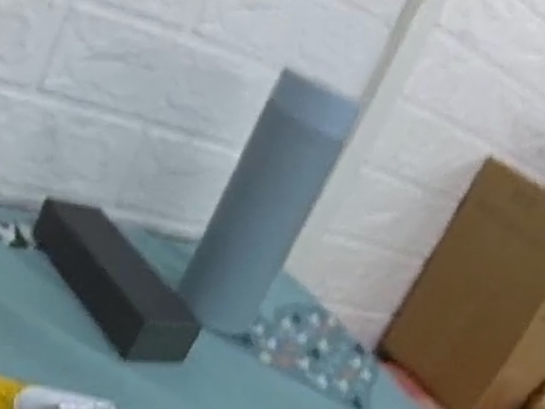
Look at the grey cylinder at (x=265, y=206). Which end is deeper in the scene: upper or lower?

lower

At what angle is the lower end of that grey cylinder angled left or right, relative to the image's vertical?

26 deg left

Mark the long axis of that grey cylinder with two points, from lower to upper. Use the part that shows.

(x=206, y=326) and (x=323, y=85)

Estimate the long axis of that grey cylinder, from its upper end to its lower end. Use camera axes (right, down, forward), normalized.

(-0.43, 0.87, 0.24)

